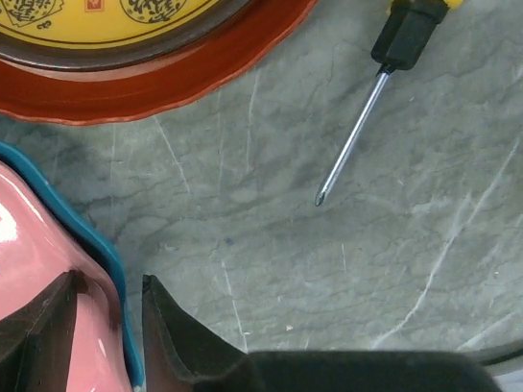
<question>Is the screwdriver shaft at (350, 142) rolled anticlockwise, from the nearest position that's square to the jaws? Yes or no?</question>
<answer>no</answer>
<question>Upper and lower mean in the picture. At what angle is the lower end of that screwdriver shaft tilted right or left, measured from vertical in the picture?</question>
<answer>left by 28°</answer>
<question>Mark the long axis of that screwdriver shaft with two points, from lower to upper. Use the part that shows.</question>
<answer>(317, 206) and (387, 71)</answer>
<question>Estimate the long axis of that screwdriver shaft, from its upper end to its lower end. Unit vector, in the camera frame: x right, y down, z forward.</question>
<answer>x=-0.39, y=0.90, z=0.22</answer>
